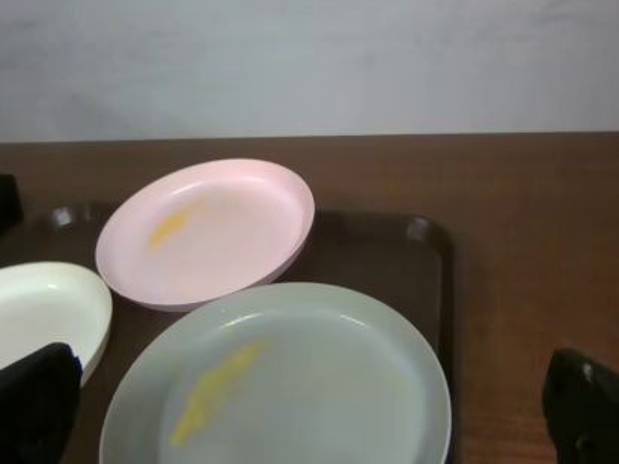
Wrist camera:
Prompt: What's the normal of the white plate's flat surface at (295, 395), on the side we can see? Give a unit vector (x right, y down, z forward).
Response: (-0.12, -0.80, -0.59)

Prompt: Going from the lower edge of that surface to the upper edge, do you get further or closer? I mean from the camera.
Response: further

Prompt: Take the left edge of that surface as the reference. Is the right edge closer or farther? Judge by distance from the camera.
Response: closer

